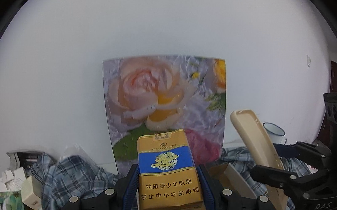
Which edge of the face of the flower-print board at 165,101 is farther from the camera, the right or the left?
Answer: Right
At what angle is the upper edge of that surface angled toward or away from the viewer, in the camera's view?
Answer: 4 degrees toward
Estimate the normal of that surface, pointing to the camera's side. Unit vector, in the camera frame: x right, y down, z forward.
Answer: [0.17, 0.09, -0.98]
